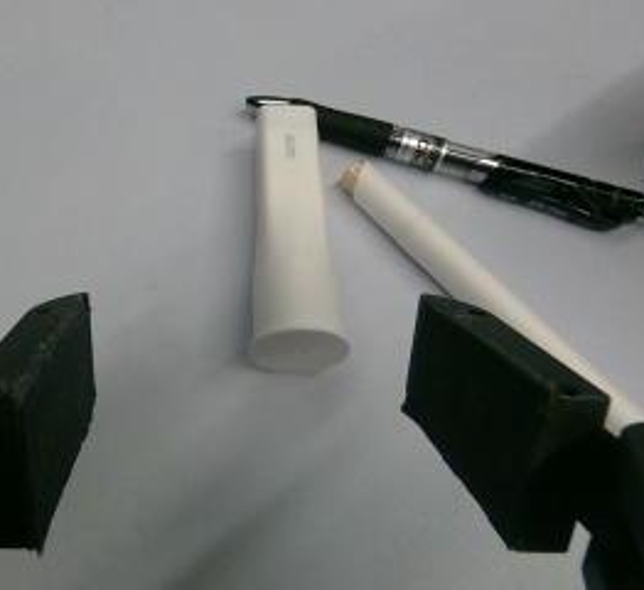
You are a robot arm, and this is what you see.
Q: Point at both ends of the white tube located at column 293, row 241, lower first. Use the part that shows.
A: column 295, row 372 and column 289, row 104
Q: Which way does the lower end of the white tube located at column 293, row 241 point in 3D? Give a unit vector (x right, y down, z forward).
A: (0.04, 0.84, -0.54)
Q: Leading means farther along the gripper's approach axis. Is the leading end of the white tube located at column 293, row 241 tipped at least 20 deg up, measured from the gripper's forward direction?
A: Yes.
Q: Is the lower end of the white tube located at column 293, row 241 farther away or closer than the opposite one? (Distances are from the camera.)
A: Closer.
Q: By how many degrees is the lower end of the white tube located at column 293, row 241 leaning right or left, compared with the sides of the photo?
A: Right by 1 deg.
